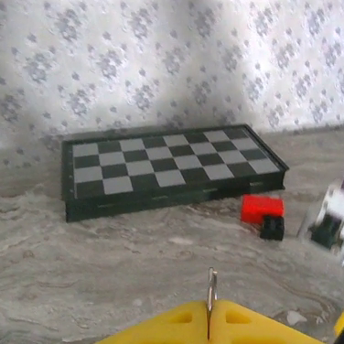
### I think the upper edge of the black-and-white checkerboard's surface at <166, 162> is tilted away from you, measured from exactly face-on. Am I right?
yes

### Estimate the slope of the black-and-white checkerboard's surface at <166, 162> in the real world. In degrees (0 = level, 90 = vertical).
0 degrees

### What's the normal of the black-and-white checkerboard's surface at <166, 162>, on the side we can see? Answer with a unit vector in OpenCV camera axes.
x=0.00, y=-0.84, z=-0.54

